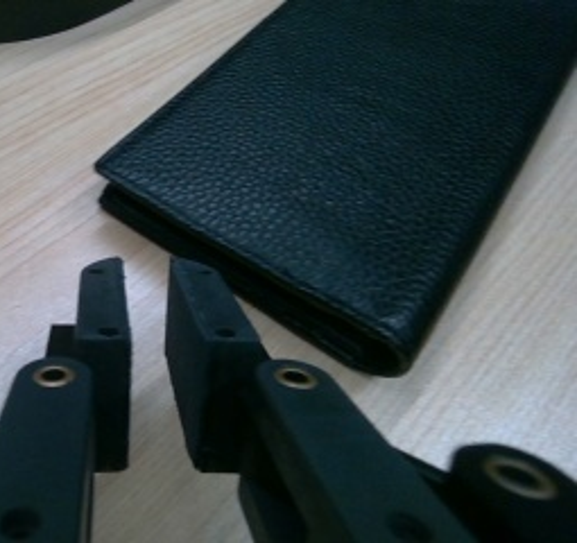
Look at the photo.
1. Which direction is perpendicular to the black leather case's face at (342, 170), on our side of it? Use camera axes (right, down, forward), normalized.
(0.26, -0.54, -0.80)
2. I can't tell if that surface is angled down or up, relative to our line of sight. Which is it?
up
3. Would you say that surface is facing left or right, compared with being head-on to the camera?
right
